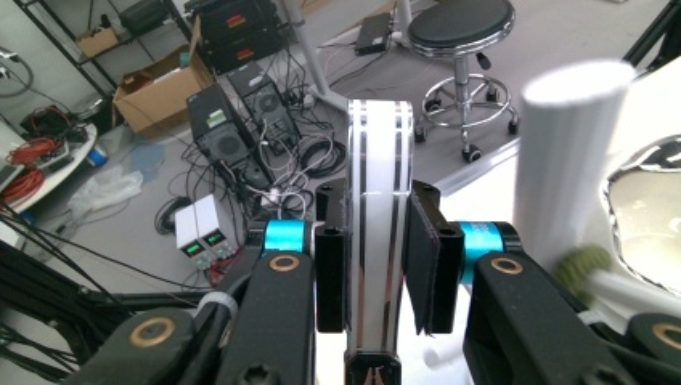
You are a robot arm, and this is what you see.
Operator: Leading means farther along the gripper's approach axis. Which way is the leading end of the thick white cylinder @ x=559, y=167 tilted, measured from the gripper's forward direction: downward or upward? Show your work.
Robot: Ends: lower x=540, y=267; upper x=579, y=60
Axis, upper to lower (right, down, forward): (0.26, 0.72, 0.65)
Fingers: (0.00, -0.30, 0.95)
Result: Down
